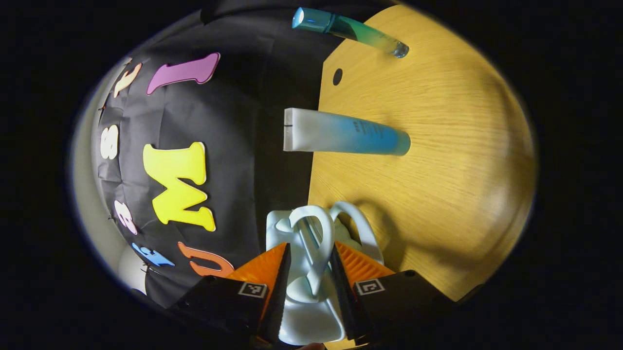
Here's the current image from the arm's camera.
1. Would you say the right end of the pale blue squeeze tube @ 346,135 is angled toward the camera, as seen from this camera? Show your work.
Ends: right 409,145; left 282,129
Axis, left to right (right, down, forward): [0.96, 0.00, 0.29]
Result: Nope.
